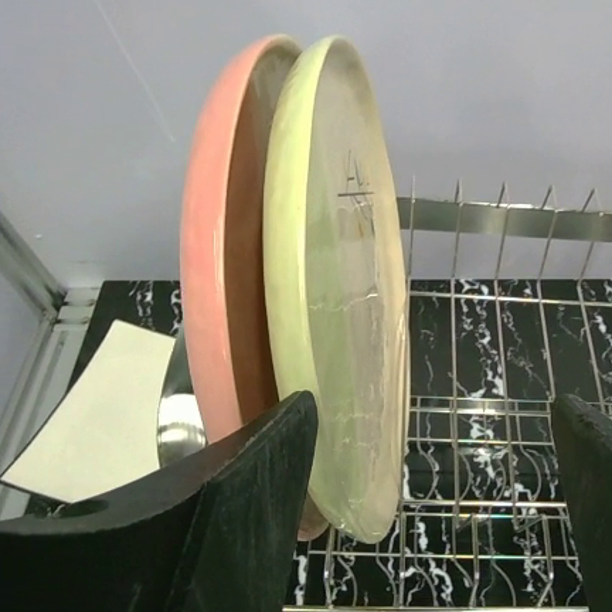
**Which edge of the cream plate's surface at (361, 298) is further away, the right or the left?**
The right edge

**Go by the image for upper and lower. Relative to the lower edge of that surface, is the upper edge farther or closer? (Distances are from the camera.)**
Farther

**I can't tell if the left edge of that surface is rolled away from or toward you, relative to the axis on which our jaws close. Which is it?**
Toward me

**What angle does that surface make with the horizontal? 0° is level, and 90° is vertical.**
81 degrees

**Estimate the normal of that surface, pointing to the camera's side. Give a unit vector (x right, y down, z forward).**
x=0.95, y=-0.09, z=-0.29

